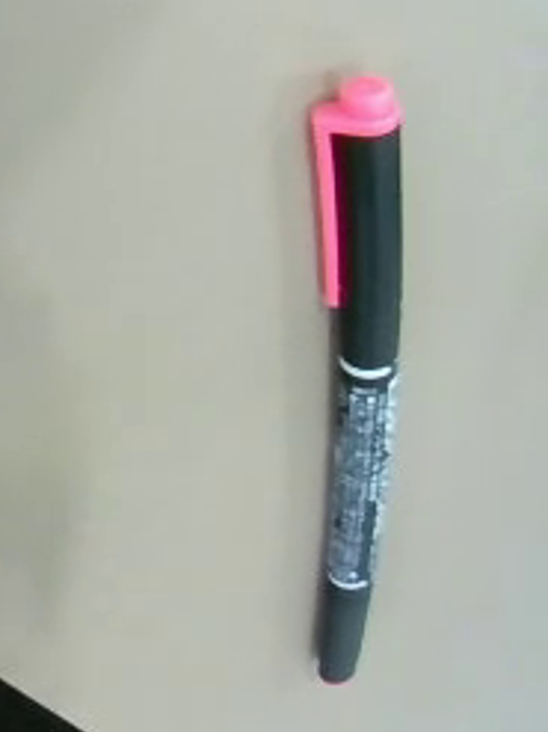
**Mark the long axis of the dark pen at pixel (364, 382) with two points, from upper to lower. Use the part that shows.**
(353, 80) and (337, 683)

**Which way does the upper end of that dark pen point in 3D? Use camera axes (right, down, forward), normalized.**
[-0.05, -0.79, -0.61]

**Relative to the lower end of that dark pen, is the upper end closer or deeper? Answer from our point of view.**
Closer

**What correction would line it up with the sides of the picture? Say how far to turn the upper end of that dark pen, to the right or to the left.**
Turn it 2° left

